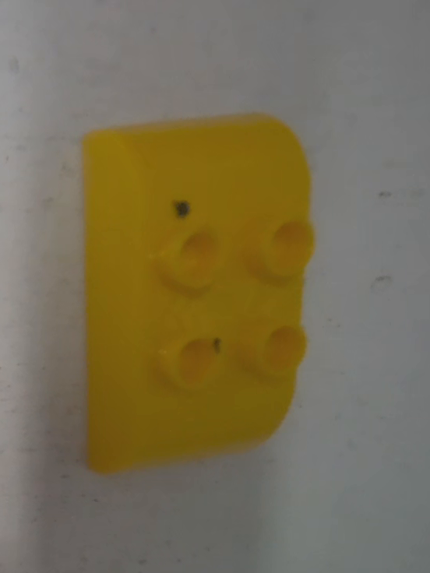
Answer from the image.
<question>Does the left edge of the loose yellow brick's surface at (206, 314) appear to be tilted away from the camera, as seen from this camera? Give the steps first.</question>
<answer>Normal (right, down, forward): (0.64, 0.06, -0.77)
Result: no</answer>
